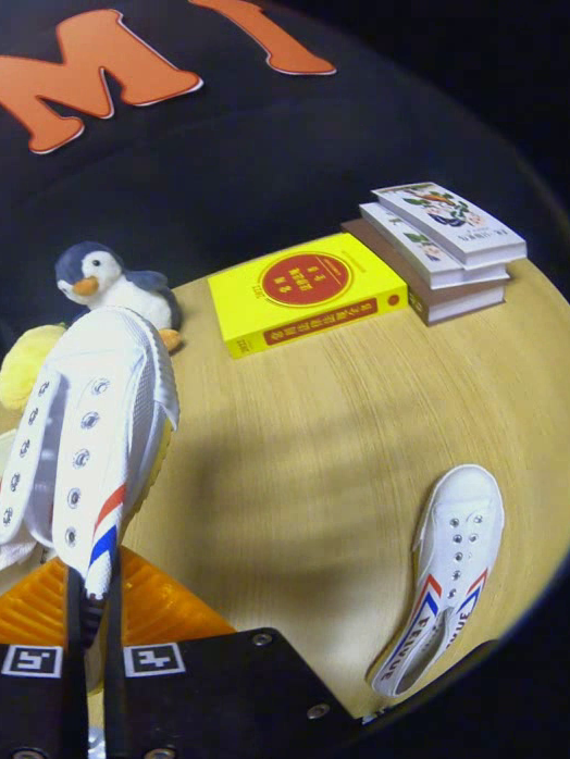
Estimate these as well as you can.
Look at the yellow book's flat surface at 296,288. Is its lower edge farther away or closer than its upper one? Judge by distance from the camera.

Closer

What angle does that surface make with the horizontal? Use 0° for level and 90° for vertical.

2 degrees

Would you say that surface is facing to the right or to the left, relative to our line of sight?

Left

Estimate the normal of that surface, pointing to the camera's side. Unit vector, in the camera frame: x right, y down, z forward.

(-0.22, -0.60, -0.77)

